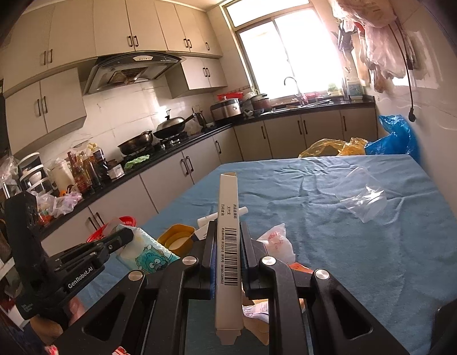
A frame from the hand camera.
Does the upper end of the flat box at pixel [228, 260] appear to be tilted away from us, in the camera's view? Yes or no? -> Yes.
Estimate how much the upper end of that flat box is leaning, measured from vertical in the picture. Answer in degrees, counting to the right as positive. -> 1
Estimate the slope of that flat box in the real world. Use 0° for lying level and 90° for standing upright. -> 20 degrees.
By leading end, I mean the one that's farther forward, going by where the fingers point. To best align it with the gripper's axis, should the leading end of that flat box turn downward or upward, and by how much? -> Turn it downward by 29 degrees.
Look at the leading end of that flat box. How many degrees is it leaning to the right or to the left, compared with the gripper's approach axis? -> To the right by 1 degree.
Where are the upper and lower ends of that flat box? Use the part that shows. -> [229, 173] and [227, 344]
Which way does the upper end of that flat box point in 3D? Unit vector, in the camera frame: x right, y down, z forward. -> [0.00, -0.68, 0.73]
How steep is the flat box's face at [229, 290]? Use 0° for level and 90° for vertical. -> 28 degrees.
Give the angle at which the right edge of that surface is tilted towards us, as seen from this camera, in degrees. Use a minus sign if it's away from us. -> -5
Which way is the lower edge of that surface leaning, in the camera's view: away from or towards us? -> Towards us.
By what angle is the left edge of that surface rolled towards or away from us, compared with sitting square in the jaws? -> Towards us by 4 degrees.
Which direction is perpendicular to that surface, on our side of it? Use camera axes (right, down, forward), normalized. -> [0.08, -0.75, -0.66]
